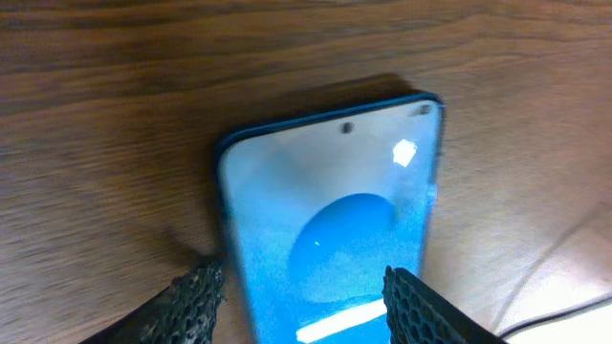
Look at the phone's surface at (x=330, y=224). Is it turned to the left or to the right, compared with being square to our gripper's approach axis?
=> right
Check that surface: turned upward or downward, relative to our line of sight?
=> down
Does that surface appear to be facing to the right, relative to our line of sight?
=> yes
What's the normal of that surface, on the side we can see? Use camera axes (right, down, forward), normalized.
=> (0.42, 0.36, -0.83)
